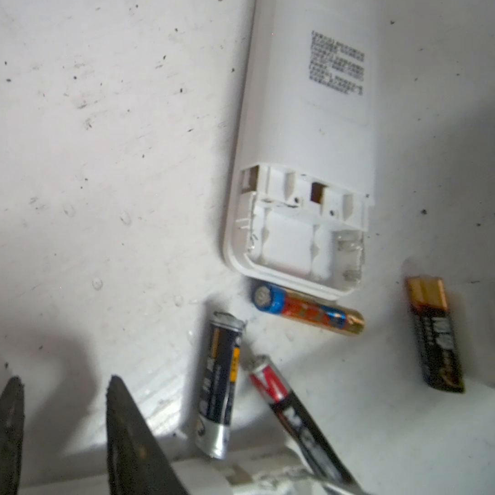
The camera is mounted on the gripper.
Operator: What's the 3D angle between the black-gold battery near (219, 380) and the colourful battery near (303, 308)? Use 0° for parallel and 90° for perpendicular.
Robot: 87 deg
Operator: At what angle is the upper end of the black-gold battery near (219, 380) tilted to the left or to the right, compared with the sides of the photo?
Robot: To the right by 7 deg
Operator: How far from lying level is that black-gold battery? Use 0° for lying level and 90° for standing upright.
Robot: 0 deg
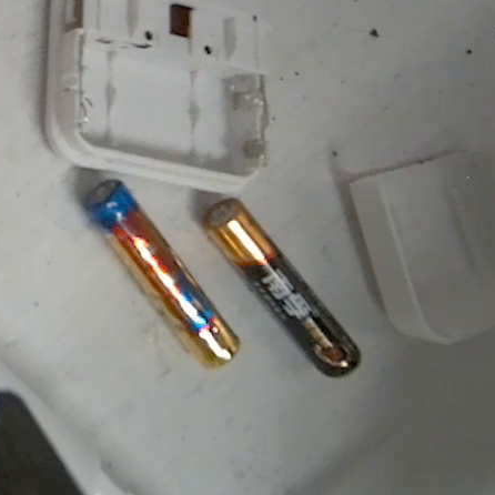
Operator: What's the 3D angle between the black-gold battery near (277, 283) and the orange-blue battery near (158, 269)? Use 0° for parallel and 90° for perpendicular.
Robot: 4 deg
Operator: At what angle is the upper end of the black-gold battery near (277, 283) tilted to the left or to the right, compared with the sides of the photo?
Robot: To the left by 39 deg
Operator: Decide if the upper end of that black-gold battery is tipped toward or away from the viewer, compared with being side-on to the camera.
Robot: Toward the viewer
